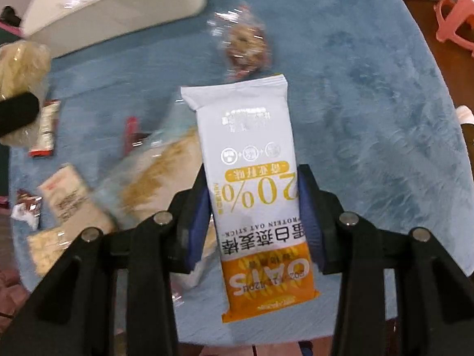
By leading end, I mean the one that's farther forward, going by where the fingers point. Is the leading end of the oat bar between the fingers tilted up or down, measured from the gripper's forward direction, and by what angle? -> up by 61°
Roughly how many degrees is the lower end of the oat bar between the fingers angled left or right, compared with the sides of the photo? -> right by 7°
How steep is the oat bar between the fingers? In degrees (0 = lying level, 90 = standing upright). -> 6°
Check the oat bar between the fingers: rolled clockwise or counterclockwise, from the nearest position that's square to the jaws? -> counterclockwise
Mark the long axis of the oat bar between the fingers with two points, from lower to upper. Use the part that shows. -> (271, 319) and (240, 79)
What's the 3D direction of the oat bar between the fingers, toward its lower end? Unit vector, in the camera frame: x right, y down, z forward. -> [0.11, 0.99, 0.03]
